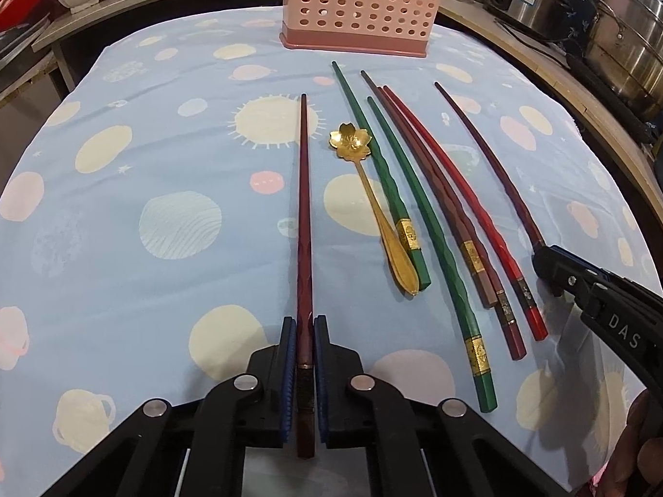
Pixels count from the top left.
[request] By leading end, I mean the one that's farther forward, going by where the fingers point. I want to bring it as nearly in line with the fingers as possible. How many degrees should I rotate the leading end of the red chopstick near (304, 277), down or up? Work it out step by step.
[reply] Ends: upper (303, 94); lower (305, 458)
Axis, lower to upper (right, down, forward): [-0.05, -0.85, 0.53]
Fingers: [-0.10, -0.27, 0.96]
Result: turn it 42 degrees down
